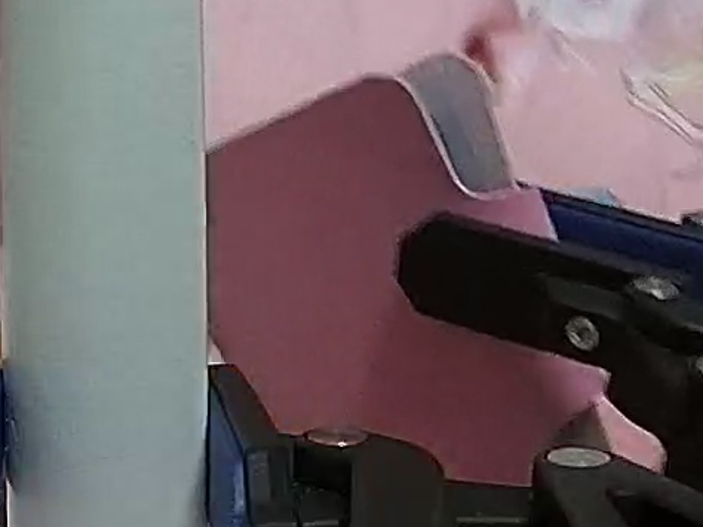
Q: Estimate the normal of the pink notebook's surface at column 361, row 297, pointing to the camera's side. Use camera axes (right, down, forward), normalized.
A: (-0.46, 0.20, -0.87)
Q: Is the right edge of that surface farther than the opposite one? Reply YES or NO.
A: NO
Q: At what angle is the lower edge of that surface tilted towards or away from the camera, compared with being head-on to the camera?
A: Away by 15 degrees
